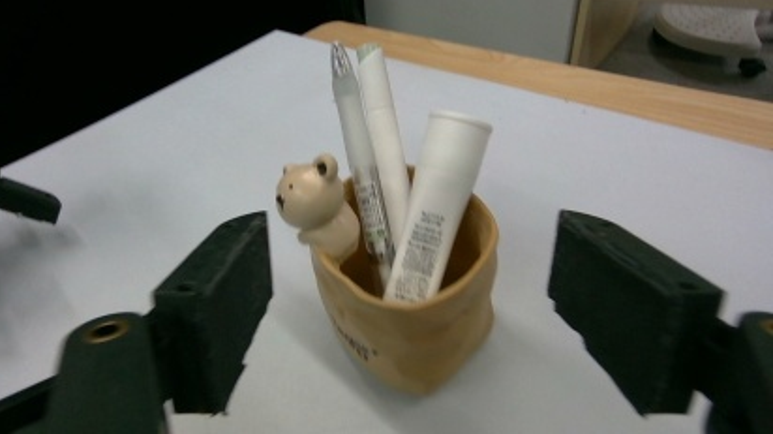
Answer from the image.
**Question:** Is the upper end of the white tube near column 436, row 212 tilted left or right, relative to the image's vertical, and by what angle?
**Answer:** right by 16 degrees

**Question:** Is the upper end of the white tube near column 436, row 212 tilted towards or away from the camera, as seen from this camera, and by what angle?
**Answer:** towards by 2 degrees

